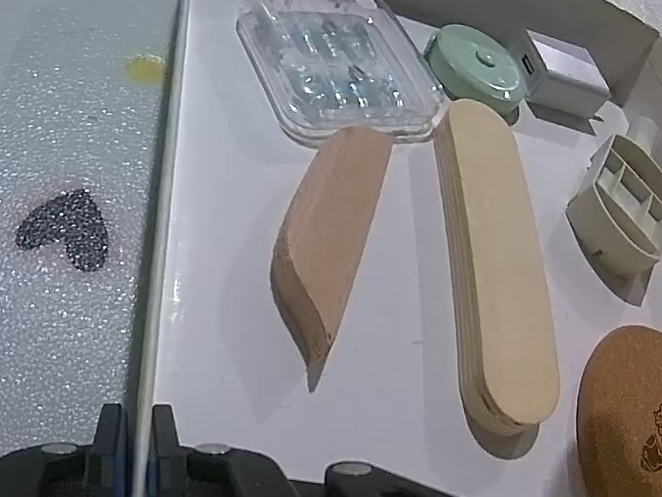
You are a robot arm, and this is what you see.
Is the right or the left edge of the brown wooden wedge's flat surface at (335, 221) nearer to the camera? The left edge.
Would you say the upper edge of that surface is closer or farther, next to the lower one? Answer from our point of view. Farther.
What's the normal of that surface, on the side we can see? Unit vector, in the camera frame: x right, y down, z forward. [0.41, -0.47, -0.78]
